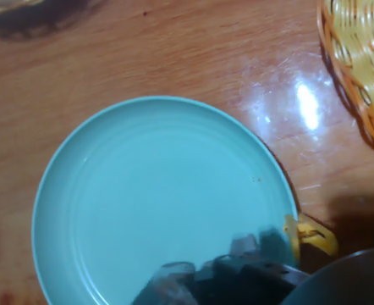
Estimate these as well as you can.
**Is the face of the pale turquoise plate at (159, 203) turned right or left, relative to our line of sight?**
Left

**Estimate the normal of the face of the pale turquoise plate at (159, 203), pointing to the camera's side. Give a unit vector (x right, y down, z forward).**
(-0.32, 0.02, -0.95)

